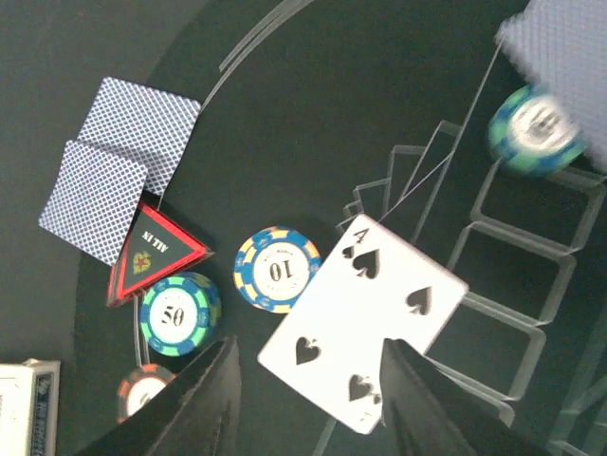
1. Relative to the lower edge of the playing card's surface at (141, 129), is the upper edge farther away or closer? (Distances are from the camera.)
farther away
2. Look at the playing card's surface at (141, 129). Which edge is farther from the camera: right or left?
left
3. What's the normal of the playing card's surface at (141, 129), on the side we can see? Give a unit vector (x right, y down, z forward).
[-0.25, -0.19, -0.95]
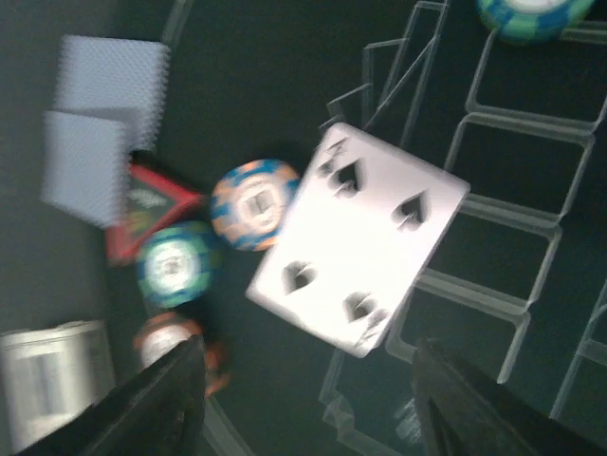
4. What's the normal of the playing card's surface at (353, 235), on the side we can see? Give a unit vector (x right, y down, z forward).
[-0.24, 0.12, -0.96]
